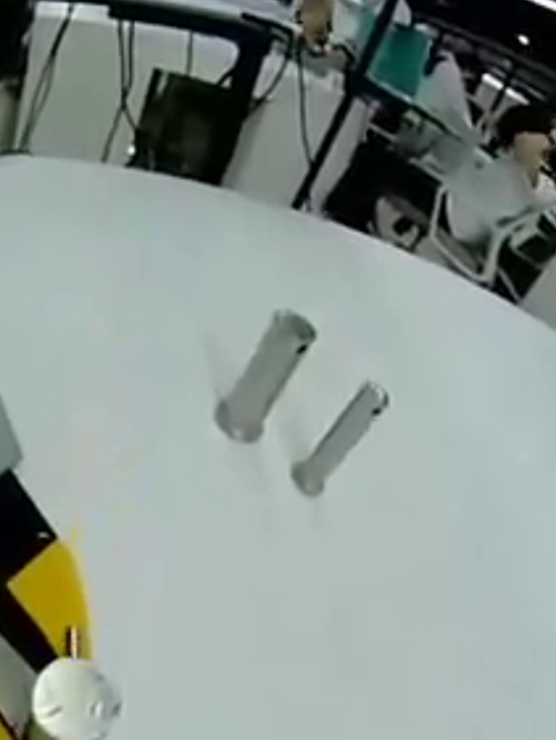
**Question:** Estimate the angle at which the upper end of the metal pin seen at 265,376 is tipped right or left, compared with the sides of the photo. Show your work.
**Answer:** Ends: upper 301,316; lower 228,437
Result: 31 degrees right.

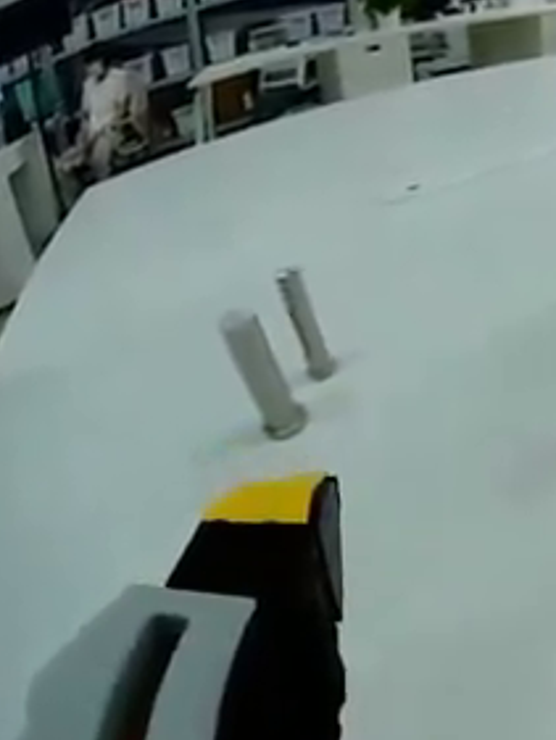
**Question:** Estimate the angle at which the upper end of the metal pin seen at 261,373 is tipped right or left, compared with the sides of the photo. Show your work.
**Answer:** Ends: upper 233,310; lower 292,435
Result: 25 degrees left.

